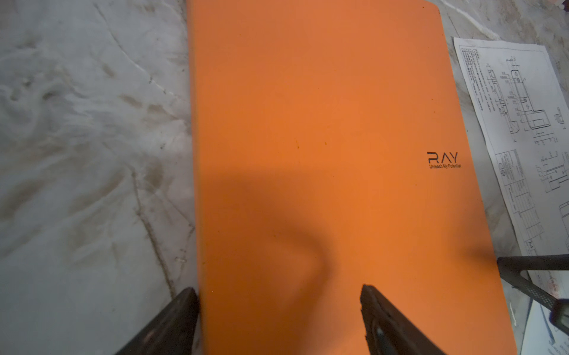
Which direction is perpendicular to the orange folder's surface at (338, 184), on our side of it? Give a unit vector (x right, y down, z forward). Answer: x=0.32, y=-0.18, z=-0.93
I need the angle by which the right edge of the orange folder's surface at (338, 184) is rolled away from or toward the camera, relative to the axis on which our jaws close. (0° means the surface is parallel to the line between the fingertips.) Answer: away by 17°
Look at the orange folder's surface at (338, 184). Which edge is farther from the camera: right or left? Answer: right
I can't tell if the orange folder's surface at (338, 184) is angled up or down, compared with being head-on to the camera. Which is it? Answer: up
